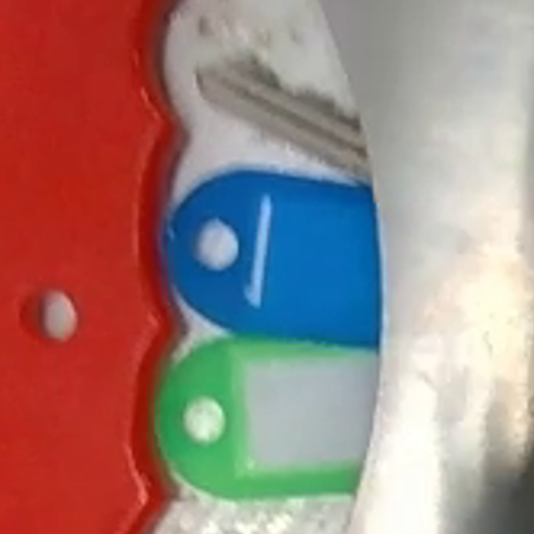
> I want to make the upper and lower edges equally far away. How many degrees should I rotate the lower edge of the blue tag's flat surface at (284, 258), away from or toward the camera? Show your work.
Normal (right, down, forward): [-0.11, -0.13, -0.99]
Result: turn it away from the camera by 8°
